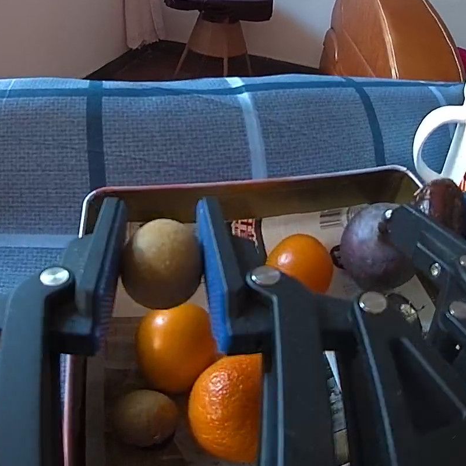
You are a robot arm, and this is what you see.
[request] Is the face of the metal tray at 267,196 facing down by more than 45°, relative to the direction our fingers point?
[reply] no
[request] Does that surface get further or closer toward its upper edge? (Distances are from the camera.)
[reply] closer
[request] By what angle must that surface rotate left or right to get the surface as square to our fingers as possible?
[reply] turn it left by 4°
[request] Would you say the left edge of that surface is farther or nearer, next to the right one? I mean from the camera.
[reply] nearer
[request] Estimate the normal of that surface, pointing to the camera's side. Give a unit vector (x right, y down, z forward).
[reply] x=0.22, y=0.81, z=-0.54
